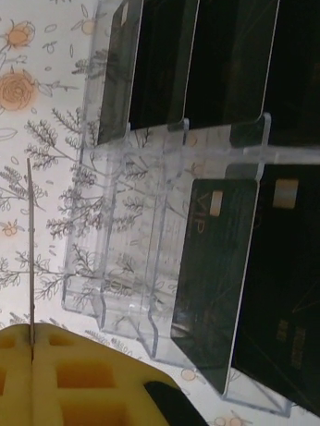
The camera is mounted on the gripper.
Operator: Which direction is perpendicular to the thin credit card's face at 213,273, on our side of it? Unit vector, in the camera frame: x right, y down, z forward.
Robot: [-0.94, -0.11, -0.32]
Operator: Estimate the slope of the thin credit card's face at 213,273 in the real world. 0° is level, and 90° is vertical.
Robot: 78°.
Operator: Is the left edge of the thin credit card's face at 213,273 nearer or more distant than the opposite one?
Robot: More distant.
